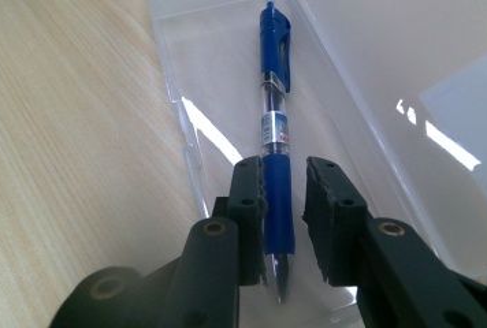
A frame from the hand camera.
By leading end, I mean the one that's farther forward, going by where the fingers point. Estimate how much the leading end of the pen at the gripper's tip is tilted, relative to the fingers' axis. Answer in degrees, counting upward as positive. 50
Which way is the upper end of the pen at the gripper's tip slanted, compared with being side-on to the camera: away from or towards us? Away from us.
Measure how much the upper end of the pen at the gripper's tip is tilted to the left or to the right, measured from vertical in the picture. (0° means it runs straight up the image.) To the left by 2°.
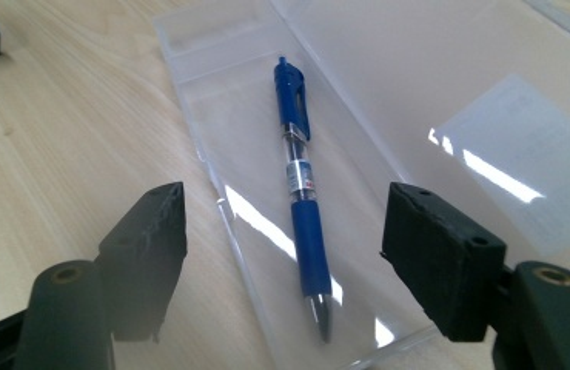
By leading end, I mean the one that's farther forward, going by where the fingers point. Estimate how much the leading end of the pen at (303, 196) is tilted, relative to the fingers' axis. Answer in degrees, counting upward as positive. 43
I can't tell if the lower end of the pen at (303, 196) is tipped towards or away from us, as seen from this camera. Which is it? Towards us.
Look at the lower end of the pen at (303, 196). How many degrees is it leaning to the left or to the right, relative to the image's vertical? To the right by 7°.
